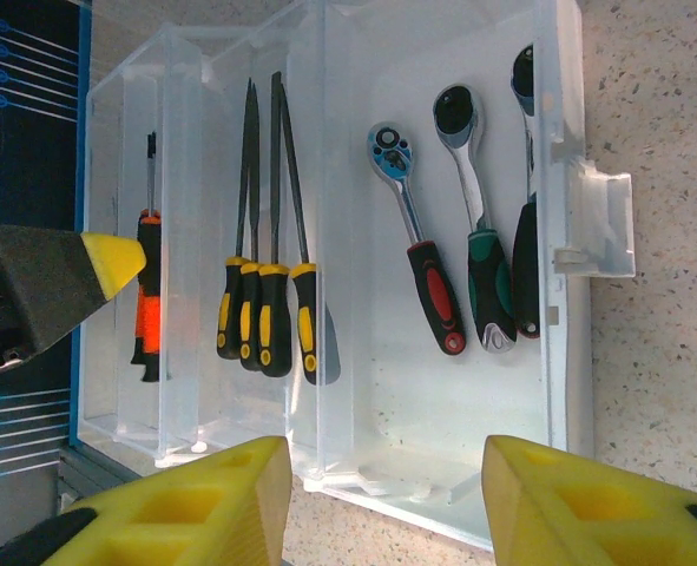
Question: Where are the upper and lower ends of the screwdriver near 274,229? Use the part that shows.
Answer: 276,72 and 273,376

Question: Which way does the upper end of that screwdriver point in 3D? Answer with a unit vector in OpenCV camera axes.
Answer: [-0.02, -0.99, 0.17]

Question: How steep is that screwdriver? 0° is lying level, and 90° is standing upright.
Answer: 4 degrees

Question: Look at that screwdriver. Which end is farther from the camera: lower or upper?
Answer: the upper end

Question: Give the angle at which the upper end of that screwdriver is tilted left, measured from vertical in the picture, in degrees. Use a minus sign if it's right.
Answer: -1

